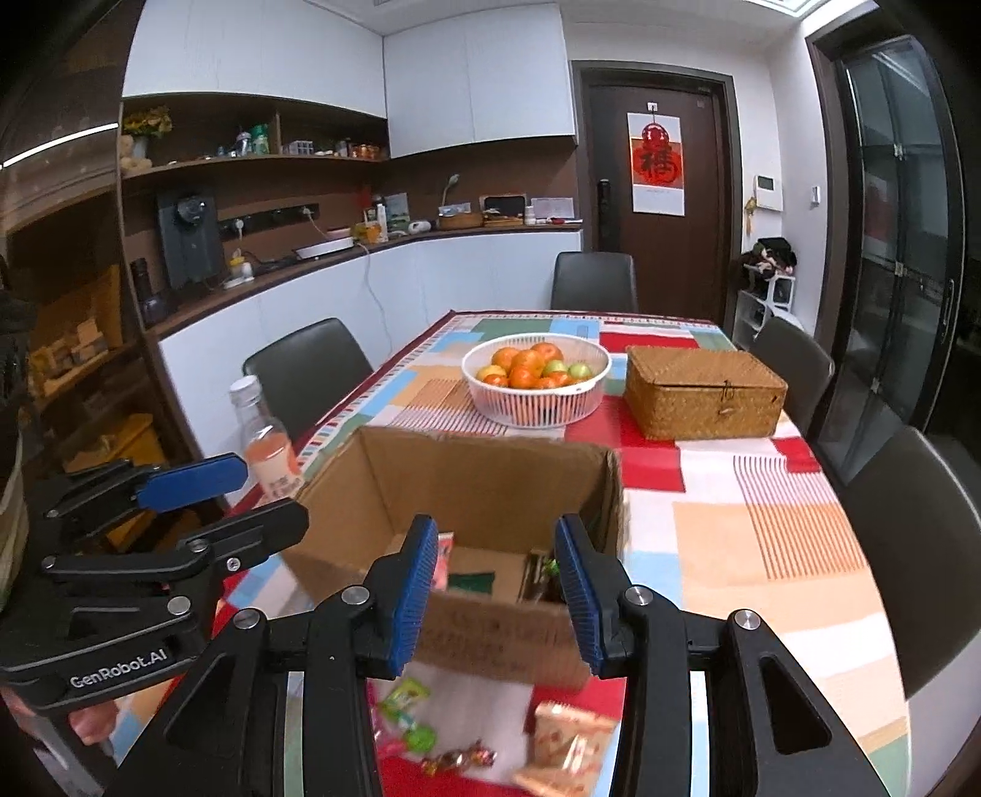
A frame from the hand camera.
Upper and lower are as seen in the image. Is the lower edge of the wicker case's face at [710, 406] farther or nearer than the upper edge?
farther

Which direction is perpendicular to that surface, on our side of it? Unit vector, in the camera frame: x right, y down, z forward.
[-0.10, 0.43, -0.90]

